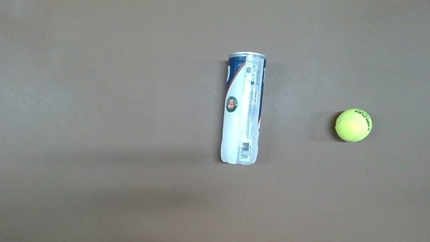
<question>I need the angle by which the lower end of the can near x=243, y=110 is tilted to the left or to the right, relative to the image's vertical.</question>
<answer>Left by 5 degrees</answer>
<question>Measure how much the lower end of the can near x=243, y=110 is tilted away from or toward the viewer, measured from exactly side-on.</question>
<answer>Toward by 3 degrees</answer>
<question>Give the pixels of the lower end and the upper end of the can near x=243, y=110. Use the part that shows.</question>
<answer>x=238, y=164 and x=248, y=52</answer>
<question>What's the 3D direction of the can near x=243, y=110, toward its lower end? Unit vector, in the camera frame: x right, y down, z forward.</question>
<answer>(-0.07, 1.00, 0.00)</answer>
